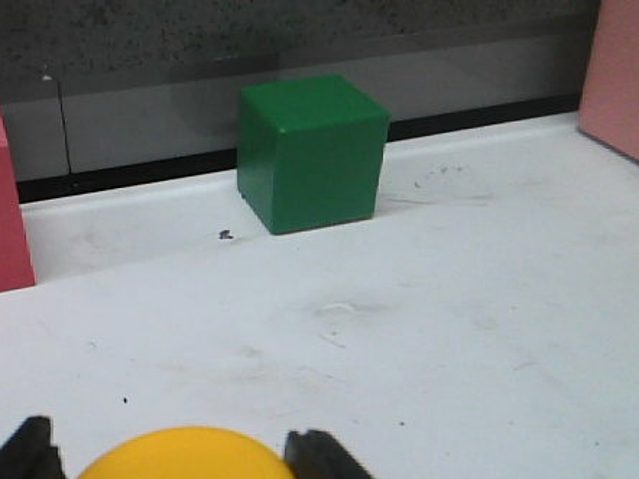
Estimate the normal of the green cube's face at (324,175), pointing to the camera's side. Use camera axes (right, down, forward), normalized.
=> x=0.39, y=0.50, z=-0.77
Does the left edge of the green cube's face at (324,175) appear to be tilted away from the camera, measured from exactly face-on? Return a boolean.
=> false
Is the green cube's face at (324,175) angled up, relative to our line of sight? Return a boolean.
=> false
